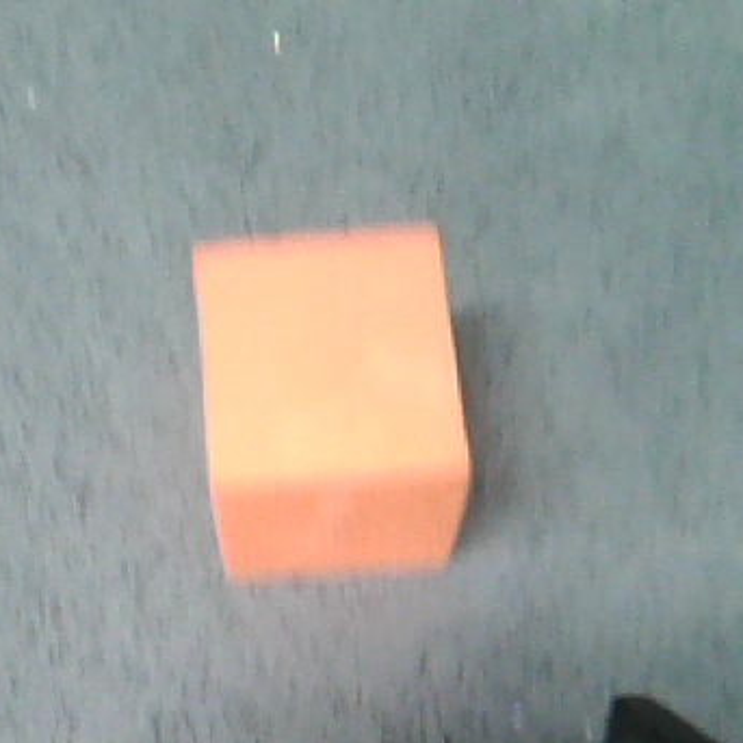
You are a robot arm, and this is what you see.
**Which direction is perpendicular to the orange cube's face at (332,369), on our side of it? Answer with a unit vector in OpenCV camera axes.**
x=0.06, y=-0.51, z=-0.86

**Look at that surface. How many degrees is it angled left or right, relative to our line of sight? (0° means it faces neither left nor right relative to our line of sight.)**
Right by 2 degrees

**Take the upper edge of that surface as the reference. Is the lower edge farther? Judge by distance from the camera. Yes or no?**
No

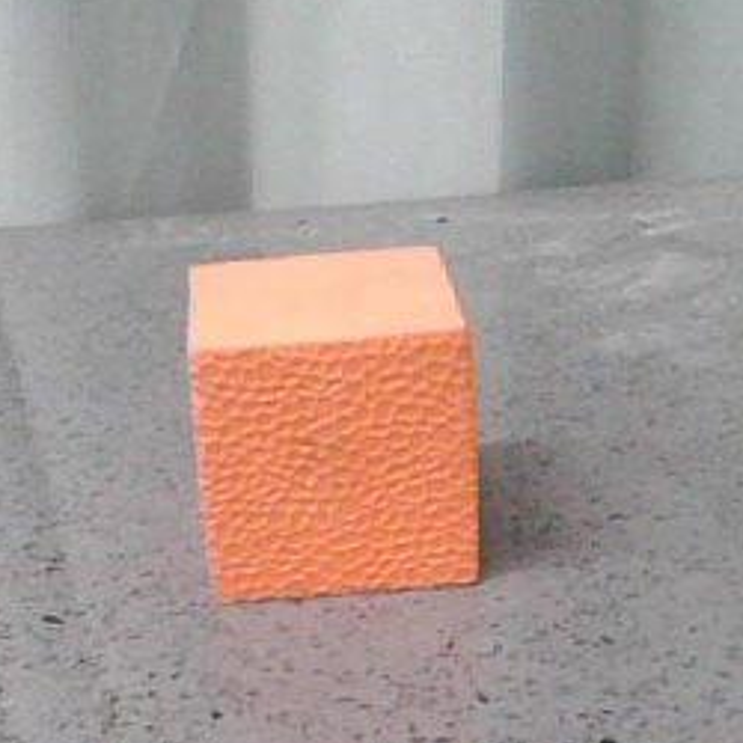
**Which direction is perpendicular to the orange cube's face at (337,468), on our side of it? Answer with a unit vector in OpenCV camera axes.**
x=0.09, y=0.36, z=-0.93

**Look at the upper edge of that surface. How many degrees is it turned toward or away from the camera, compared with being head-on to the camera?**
Toward by 25 degrees

